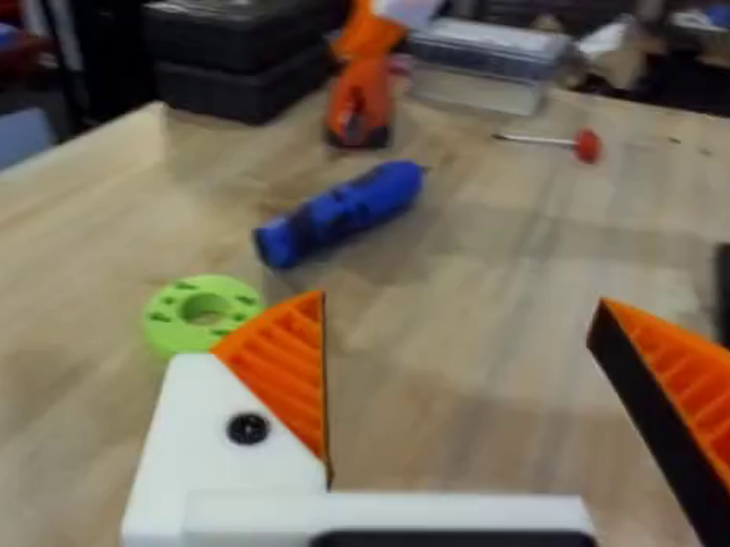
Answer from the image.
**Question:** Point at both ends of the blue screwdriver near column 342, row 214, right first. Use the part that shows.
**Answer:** column 425, row 171 and column 260, row 256

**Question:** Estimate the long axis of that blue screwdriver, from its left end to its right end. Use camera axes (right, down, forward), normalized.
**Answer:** (0.71, -0.42, 0.57)

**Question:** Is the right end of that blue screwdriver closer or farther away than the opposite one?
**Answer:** Farther away

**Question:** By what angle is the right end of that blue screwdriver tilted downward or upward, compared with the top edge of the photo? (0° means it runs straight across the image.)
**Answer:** 27° up

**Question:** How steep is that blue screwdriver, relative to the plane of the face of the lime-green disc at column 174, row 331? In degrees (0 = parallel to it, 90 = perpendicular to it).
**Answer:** 1°

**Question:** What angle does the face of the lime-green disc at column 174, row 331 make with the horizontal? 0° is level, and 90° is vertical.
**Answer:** 2°

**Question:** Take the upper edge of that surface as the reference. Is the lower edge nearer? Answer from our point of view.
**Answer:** Yes

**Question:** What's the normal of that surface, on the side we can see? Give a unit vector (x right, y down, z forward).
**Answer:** (0.03, -0.80, -0.60)

